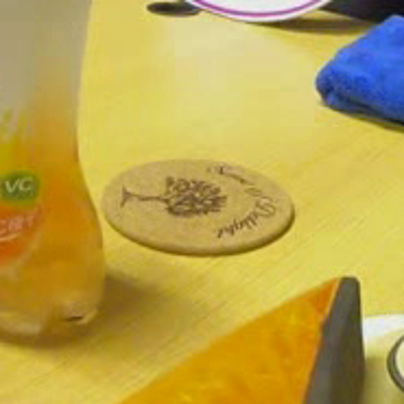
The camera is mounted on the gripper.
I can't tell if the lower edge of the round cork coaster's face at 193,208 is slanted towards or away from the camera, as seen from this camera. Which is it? towards the camera
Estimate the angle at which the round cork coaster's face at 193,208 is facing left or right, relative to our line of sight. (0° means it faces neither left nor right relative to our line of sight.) 2° right
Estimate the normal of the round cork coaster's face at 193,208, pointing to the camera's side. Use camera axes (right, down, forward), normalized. (0.02, -0.88, -0.48)
